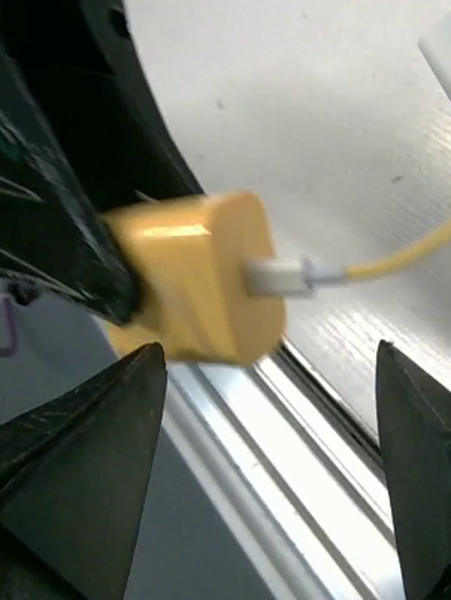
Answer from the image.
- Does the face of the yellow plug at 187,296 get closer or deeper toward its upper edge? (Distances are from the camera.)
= Closer
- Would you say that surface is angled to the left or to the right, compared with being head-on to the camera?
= Left
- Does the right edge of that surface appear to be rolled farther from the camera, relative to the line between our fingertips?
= No
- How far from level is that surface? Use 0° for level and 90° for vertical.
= 36°
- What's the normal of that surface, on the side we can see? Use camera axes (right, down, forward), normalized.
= (-0.51, 0.39, -0.77)
